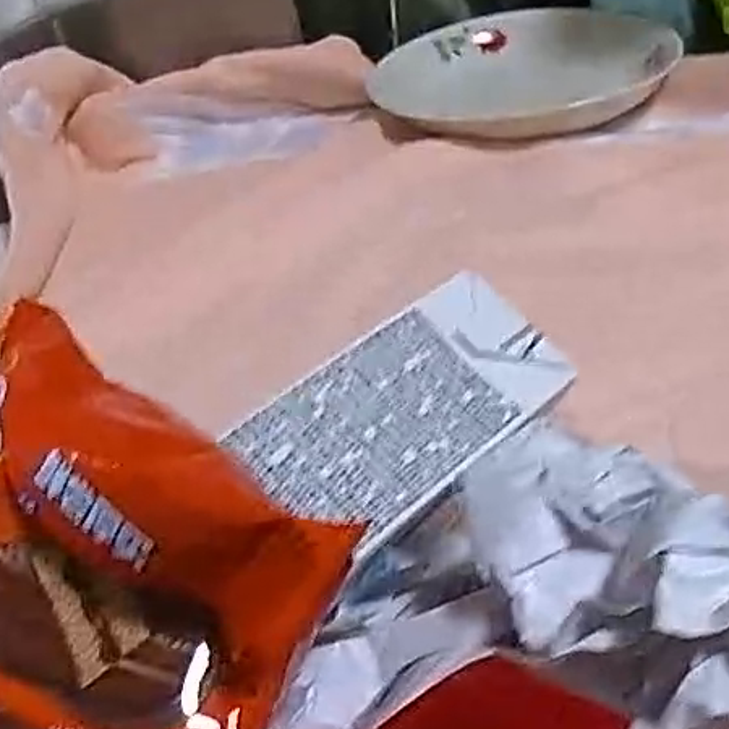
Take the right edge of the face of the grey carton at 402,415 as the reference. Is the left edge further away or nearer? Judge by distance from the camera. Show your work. Normal (right, down, forward): [0.26, -0.59, -0.76]
Result: Nearer
